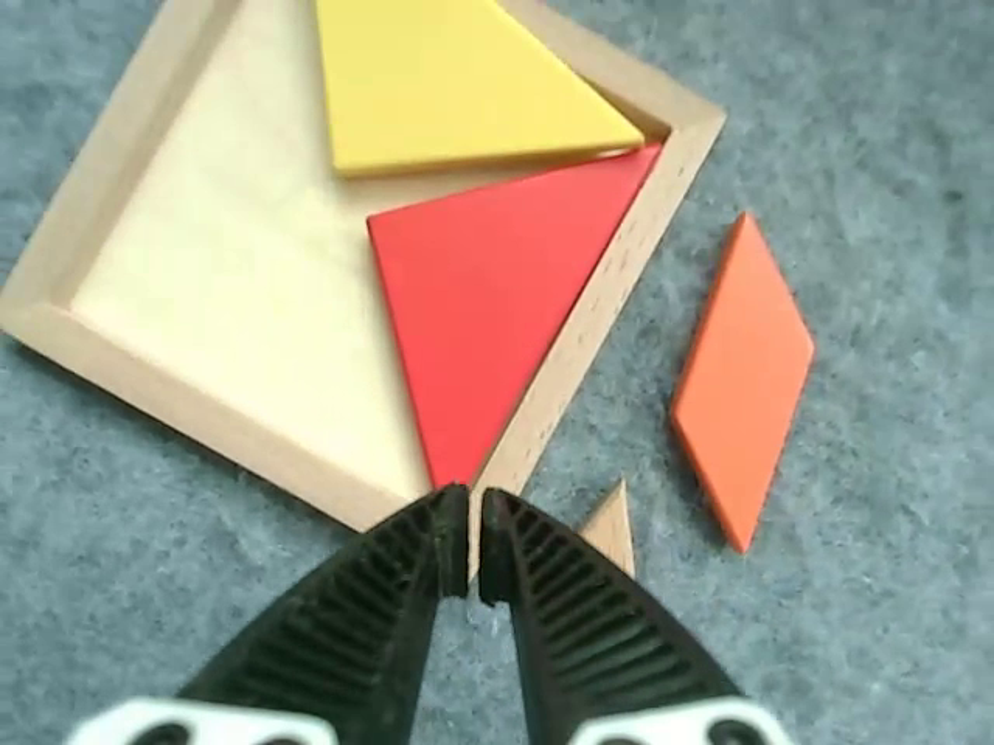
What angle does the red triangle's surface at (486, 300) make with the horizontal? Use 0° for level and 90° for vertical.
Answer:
1°.
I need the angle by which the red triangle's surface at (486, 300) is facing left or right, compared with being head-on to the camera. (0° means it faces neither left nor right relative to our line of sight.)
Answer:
Left by 1°.
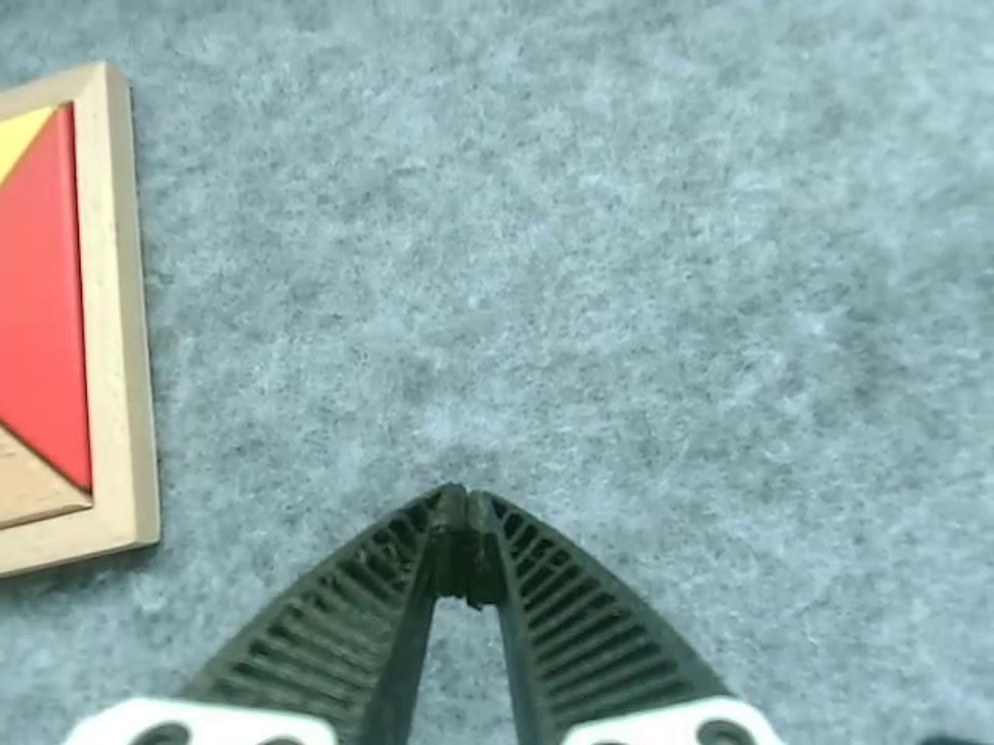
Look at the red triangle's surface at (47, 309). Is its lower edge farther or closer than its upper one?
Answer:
Closer.
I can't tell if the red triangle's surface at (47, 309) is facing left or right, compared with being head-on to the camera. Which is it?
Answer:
Left.
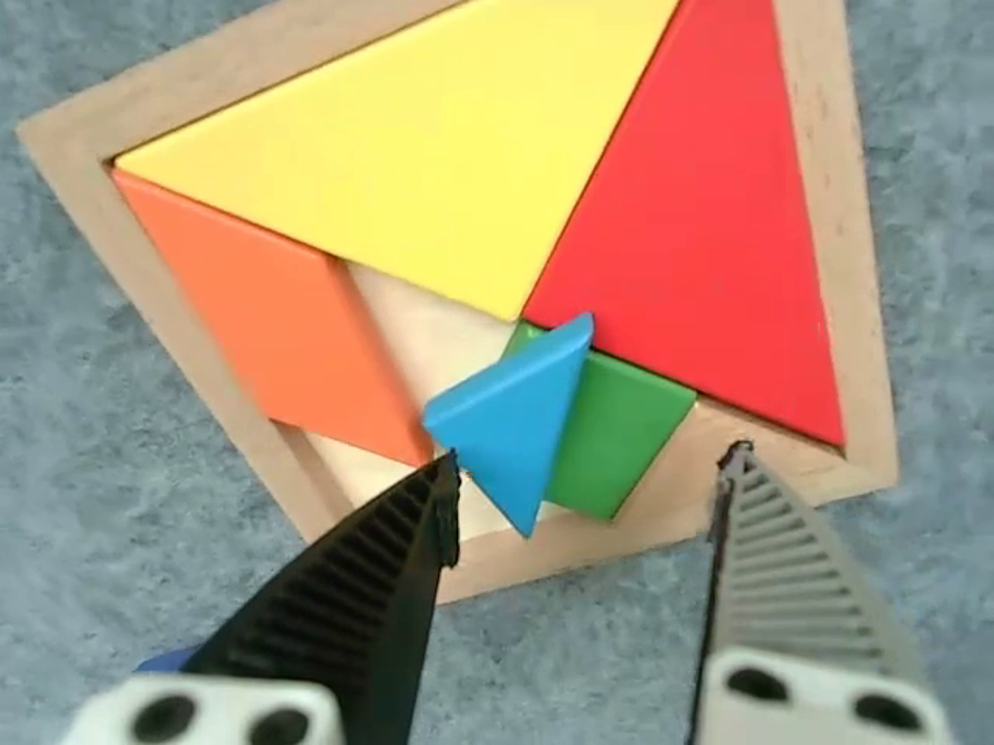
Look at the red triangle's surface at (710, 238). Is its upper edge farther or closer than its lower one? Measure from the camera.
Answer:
Closer.
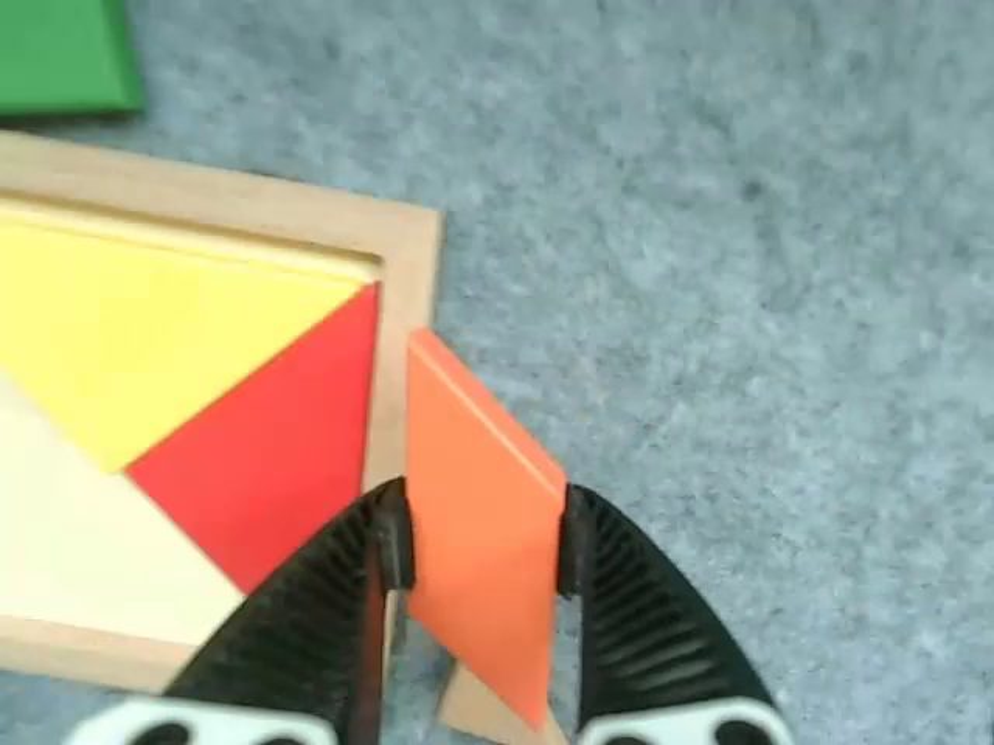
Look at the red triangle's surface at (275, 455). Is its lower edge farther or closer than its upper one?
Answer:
Farther.
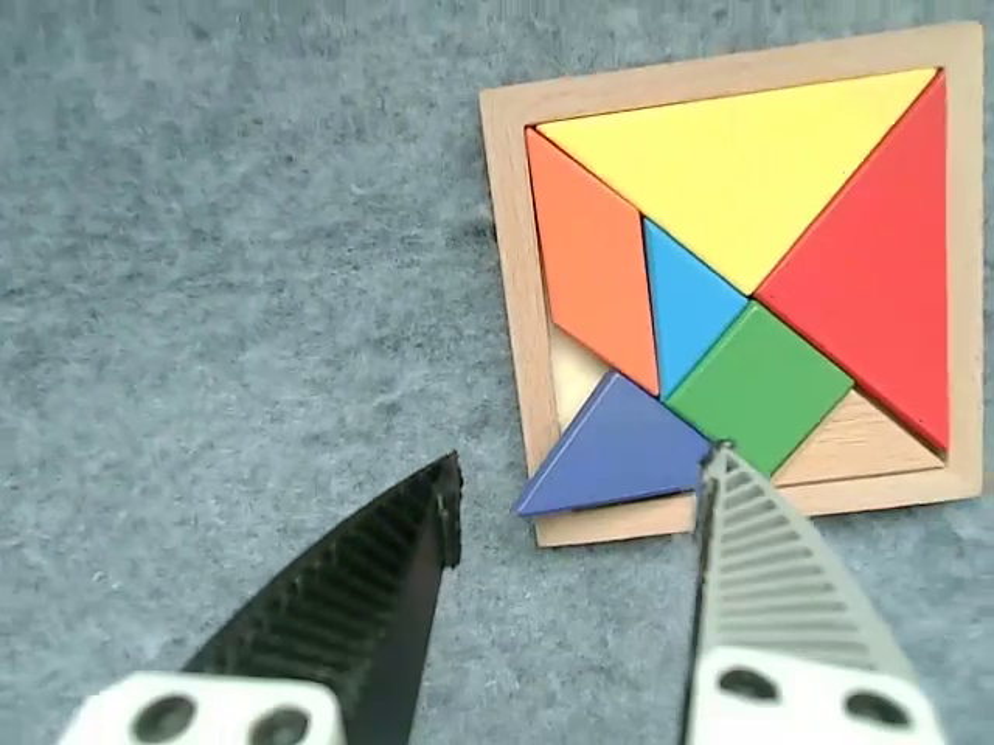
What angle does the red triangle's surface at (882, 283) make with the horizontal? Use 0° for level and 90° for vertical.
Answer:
1°.
